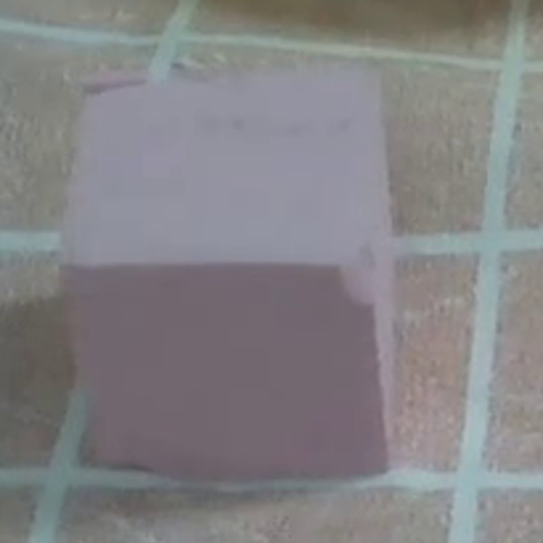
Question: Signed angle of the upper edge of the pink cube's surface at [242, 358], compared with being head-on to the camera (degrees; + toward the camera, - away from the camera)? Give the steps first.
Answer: Normal (right, down, forward): x=-0.12, y=0.69, z=-0.71
Result: 46

